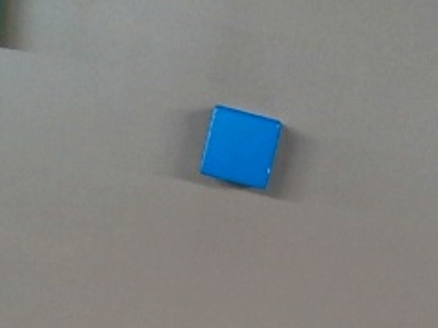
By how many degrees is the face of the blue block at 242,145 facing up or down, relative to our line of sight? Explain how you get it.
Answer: Normal (right, down, forward): x=-0.09, y=0.03, z=-1.00
Result: 0°.
